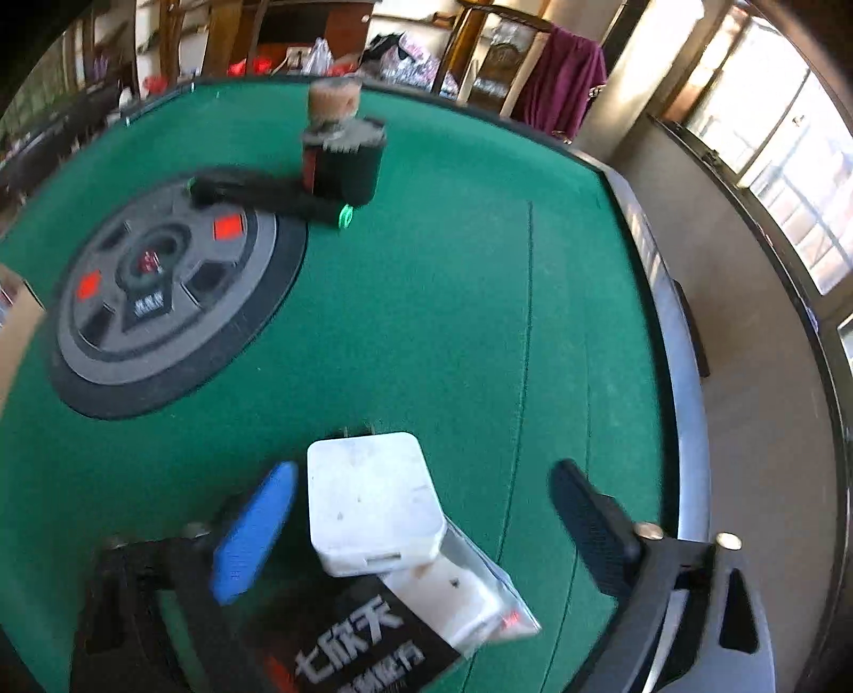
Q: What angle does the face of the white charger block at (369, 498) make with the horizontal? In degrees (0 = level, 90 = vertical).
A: 28 deg
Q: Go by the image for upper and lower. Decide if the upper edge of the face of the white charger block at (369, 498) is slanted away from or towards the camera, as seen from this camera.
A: away
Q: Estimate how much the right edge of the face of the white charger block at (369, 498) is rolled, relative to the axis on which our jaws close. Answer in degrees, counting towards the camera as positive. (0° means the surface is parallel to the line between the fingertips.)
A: -3
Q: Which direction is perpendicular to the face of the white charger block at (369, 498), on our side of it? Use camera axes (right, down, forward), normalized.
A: x=0.07, y=-0.83, z=-0.56
